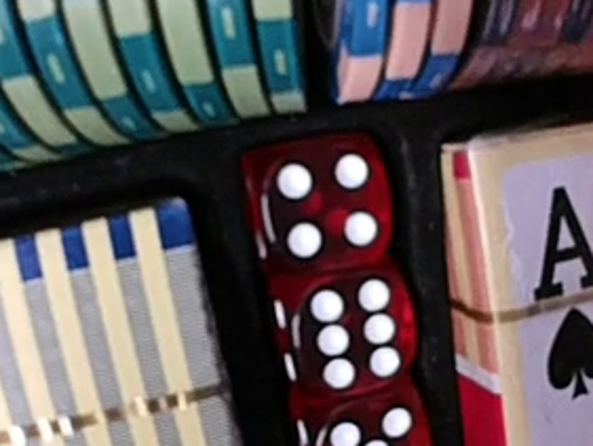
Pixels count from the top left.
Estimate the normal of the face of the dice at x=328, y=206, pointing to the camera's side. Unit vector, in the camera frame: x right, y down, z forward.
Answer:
[0.16, 0.12, -0.98]
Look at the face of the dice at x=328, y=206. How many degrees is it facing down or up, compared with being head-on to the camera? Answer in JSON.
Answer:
{"direction": "down", "degrees": 6}
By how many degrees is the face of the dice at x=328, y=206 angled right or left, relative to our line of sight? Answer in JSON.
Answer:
{"direction": "right", "degrees": 12}
